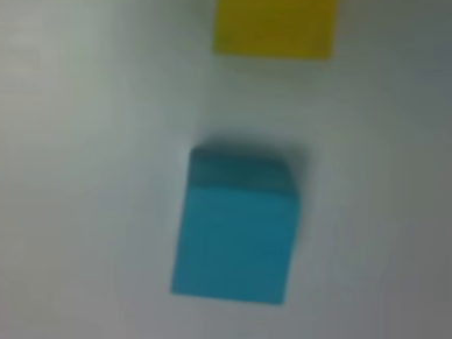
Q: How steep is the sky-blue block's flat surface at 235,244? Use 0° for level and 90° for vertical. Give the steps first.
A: Normal (right, down, forward): [0.01, 0.30, -0.95]
Up: [0.04, 0.27, -0.96]
Result: 2 deg
